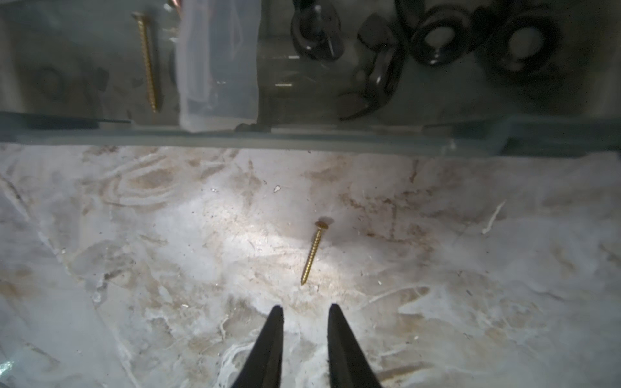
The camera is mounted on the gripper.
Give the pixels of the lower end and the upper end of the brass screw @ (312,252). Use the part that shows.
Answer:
(302,284) and (322,221)
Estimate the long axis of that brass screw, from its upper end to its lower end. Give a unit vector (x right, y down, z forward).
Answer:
[-0.30, 0.92, 0.27]
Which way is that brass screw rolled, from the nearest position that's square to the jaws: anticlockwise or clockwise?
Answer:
clockwise
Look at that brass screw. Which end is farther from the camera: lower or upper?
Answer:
the lower end
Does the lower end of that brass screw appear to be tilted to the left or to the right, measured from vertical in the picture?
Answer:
to the left
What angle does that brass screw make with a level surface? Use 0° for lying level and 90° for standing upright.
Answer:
0 deg
